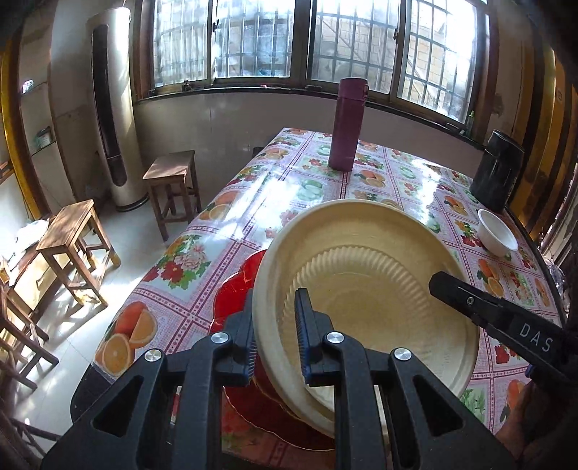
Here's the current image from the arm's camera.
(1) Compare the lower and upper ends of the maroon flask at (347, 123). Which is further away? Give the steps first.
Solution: Ends: upper (353, 76); lower (340, 170)
Axis, lower to upper (right, down, forward): [0.06, -0.75, -0.66]
Result: The lower end.
